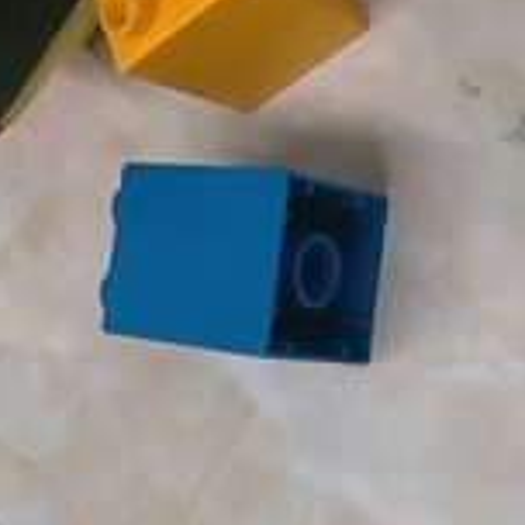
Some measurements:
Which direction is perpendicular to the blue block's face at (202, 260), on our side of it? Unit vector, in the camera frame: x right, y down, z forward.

[-0.61, -0.10, -0.78]

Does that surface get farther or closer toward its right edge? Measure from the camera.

Closer

